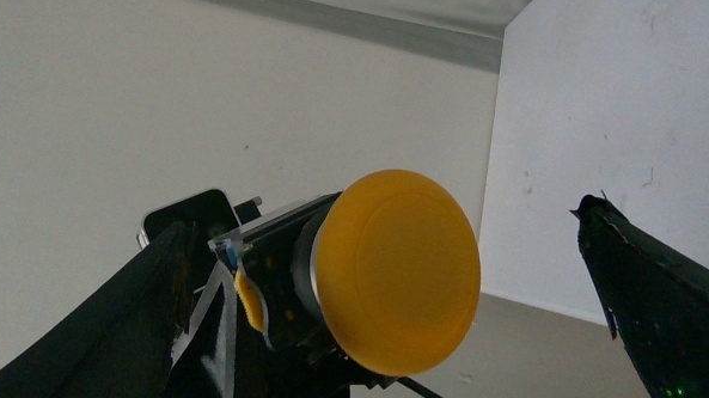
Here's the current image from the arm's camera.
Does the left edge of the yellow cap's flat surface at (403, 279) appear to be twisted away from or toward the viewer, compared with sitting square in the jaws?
Toward.
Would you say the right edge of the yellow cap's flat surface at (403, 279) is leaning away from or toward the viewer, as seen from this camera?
Away.
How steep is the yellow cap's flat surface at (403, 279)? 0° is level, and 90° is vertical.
82 deg.
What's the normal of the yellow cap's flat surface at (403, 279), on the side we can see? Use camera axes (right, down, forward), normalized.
x=0.29, y=-0.14, z=-0.95
